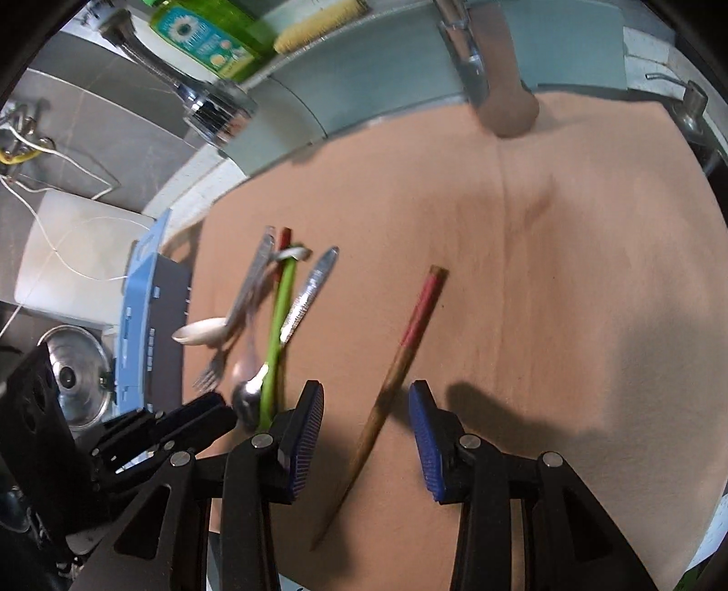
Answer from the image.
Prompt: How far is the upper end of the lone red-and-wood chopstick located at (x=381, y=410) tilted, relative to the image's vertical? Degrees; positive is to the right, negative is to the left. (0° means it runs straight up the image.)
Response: 24

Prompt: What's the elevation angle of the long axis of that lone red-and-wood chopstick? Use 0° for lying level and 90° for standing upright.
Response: 1°.

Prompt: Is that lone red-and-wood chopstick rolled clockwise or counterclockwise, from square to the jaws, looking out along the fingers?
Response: CW.

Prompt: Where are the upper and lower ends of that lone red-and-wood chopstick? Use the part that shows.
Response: (x=438, y=265) and (x=314, y=548)

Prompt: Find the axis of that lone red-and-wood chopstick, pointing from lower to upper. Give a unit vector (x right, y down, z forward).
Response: [0.36, -0.93, 0.04]

